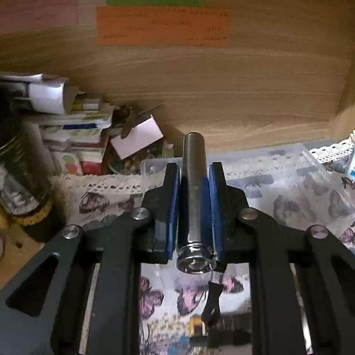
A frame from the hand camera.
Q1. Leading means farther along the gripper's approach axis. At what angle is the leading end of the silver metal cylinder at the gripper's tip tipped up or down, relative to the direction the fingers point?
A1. Up by 10 degrees.

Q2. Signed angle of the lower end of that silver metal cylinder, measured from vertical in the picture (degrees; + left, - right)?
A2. 0

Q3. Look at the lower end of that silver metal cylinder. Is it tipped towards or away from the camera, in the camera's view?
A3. Towards.

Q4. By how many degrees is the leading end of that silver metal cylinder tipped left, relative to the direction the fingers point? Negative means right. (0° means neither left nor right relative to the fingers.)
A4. 0

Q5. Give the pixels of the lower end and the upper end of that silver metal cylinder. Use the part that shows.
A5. (x=194, y=273) and (x=194, y=132)

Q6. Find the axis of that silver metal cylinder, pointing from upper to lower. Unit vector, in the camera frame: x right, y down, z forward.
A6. [-0.06, 0.67, -0.74]

